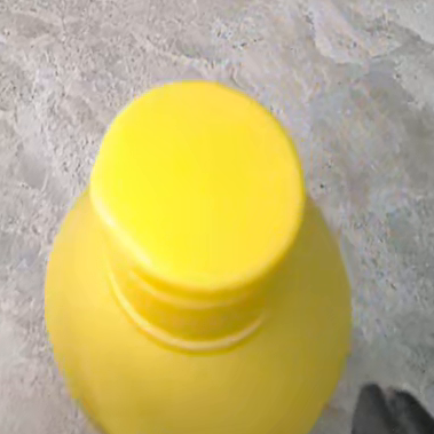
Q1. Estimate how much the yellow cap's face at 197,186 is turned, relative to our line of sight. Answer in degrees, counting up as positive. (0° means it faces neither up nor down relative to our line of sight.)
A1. 20

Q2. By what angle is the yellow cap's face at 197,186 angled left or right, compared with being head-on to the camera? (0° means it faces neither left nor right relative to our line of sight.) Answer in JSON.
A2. {"direction": "right", "degrees": 6}

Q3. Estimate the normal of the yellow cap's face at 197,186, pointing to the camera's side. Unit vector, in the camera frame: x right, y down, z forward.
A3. x=0.12, y=-0.32, z=-0.94

